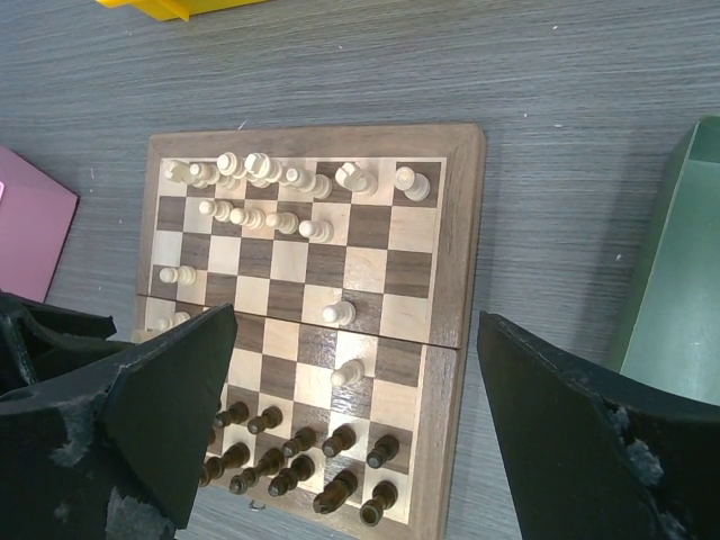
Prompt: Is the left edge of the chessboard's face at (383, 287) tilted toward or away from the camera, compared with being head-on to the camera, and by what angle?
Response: away from the camera by 20°

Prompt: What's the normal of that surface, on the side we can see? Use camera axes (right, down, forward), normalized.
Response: (-0.39, -0.02, -0.92)

